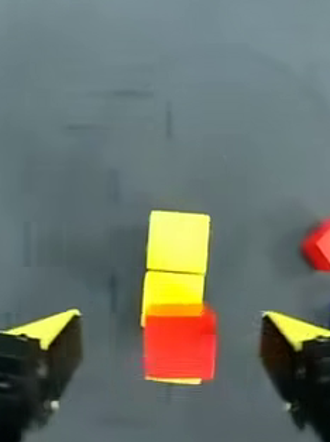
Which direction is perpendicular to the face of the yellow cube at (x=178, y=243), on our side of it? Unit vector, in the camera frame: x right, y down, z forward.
[-0.03, -0.10, -0.99]

